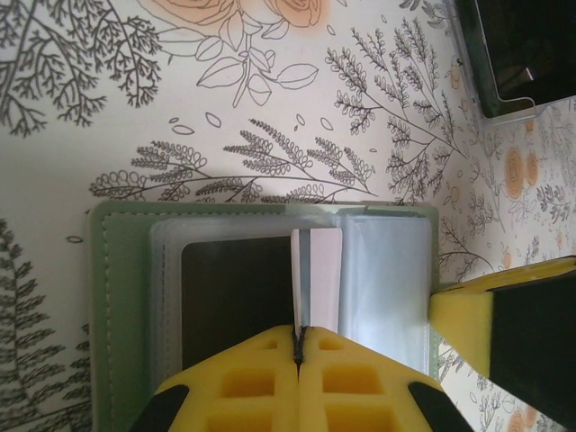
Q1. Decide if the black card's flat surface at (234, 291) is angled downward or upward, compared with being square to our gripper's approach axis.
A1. Upward

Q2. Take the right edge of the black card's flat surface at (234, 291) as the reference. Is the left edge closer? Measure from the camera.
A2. Yes

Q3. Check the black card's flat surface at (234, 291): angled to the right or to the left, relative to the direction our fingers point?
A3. To the right

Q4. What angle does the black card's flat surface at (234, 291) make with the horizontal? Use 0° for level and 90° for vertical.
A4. 5°

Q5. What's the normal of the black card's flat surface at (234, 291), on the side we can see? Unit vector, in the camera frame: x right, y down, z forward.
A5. [0.57, -0.03, -0.82]

